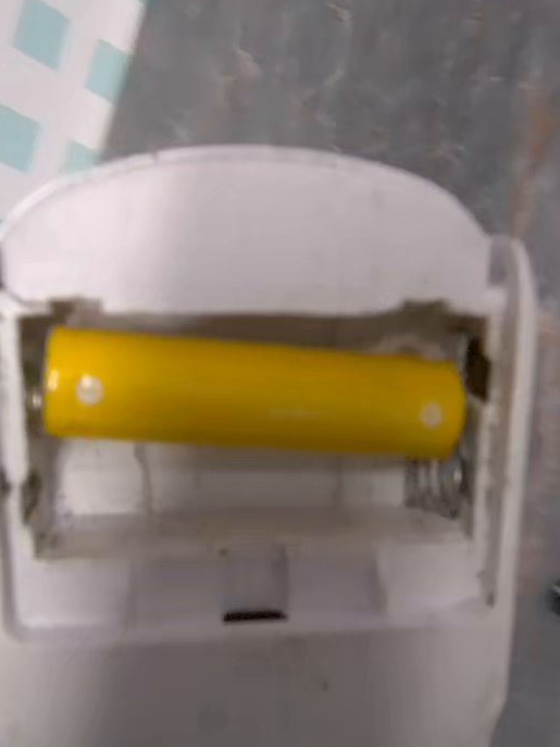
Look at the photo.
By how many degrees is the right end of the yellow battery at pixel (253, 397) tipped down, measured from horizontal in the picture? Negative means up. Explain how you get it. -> Ends: right (464, 414); left (43, 380)
Result: 5
